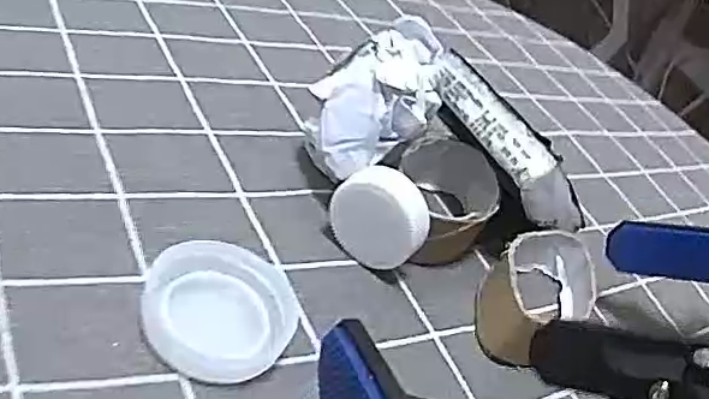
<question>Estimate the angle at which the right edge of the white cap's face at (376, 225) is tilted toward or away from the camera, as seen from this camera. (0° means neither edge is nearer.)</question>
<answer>28 deg toward the camera</answer>
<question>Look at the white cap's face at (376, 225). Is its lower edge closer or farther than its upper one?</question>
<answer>Farther</answer>
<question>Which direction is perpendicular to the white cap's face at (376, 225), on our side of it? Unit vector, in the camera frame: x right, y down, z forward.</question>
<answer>[-0.45, 0.37, -0.81]</answer>
